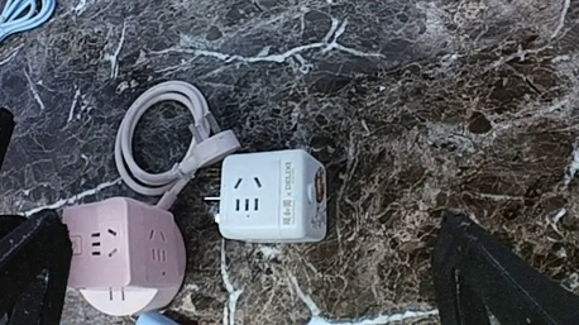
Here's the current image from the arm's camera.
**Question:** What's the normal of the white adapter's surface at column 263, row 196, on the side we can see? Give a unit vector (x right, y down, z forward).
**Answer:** (-0.35, -0.24, -0.90)

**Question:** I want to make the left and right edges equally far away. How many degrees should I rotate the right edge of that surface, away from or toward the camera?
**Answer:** turn it away from the camera by 24°

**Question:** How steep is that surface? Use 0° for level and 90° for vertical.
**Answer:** 2°

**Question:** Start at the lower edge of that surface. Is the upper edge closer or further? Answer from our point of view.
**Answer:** further

